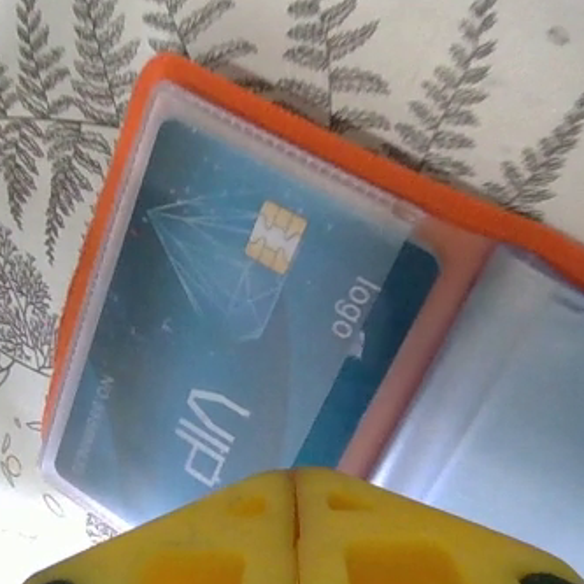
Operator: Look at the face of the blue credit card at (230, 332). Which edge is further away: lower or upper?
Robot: The lower edge.
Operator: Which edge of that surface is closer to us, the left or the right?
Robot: The right edge.
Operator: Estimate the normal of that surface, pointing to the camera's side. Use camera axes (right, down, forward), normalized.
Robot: (-0.37, 0.30, -0.88)
